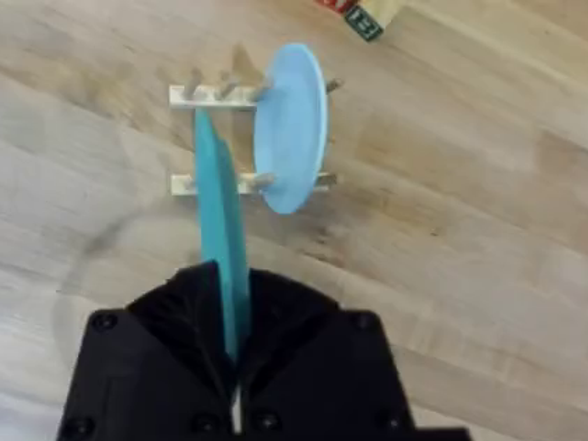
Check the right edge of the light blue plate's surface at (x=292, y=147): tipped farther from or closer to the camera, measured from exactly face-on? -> Closer to the camera.
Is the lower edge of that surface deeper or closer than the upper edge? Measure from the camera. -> Closer.
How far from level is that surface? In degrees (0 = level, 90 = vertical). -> 82°.
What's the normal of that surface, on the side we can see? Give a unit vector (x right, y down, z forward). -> [-0.90, -0.07, -0.43]
